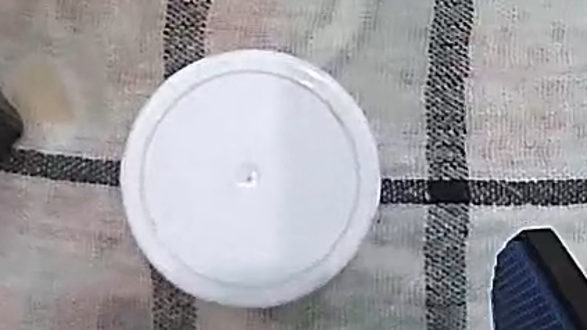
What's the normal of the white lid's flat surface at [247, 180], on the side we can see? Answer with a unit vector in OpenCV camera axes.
(0.00, -0.03, -1.00)
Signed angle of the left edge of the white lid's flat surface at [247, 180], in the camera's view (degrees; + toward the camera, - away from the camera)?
-3
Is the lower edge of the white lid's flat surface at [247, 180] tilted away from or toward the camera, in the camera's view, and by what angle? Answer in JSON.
{"direction": "toward", "degrees": 1}
